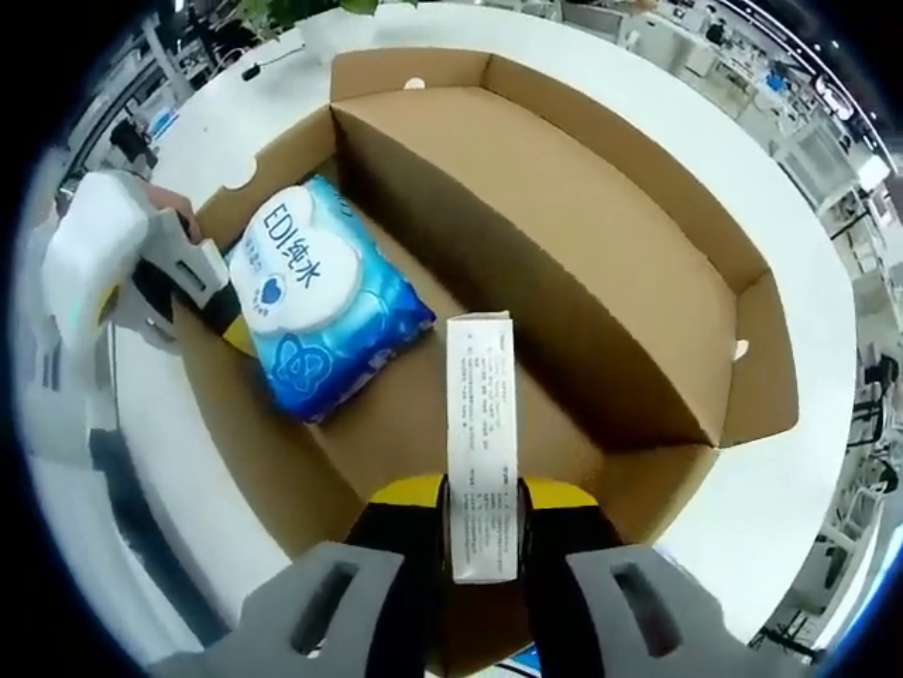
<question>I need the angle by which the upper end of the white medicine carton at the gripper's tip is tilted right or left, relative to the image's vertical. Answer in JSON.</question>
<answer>{"direction": "none", "degrees": 0}</answer>
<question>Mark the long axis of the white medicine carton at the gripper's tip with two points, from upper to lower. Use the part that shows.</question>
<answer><481, 313> and <483, 584></answer>
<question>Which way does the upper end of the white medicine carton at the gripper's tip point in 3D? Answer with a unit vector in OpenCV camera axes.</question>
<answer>[0.02, -0.96, 0.29]</answer>
